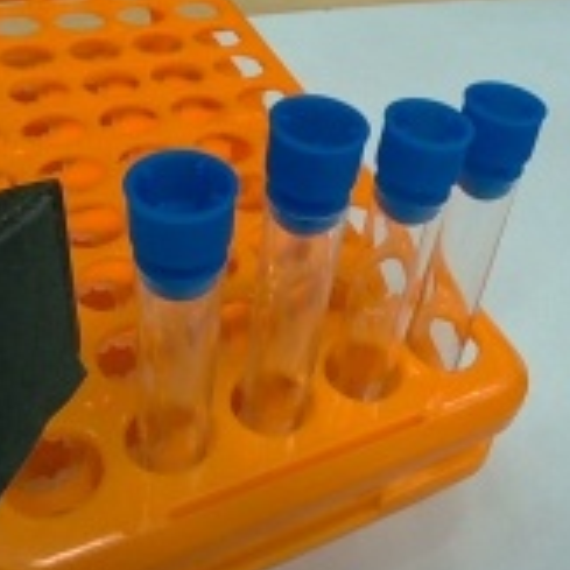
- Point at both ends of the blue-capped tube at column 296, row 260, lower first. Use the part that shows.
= column 267, row 432 and column 324, row 96
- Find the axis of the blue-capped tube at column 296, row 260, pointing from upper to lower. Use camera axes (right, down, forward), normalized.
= (-0.11, 0.69, 0.72)
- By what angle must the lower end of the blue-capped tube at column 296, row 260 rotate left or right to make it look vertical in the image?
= turn it right by 10 degrees
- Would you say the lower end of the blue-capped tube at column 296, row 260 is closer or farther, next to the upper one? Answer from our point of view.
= farther
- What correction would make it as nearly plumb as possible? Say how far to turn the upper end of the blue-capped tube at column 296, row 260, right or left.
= turn it left by 1 degree
